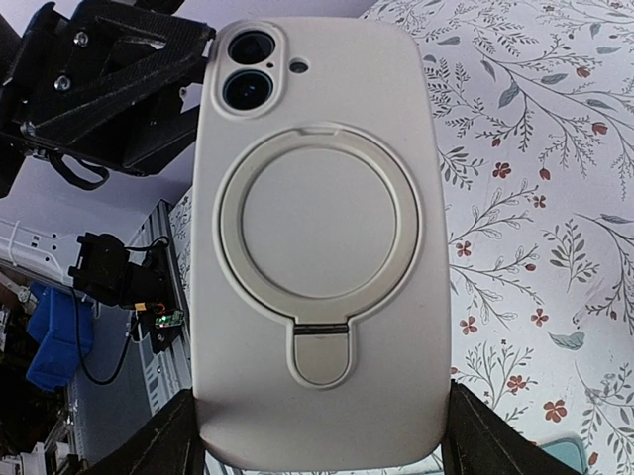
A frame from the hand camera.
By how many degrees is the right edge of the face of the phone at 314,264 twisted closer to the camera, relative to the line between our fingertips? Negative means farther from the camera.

-2

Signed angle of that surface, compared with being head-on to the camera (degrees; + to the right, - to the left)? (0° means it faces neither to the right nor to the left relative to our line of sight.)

0

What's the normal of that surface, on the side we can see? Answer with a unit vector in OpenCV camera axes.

[0.01, -0.14, -0.99]

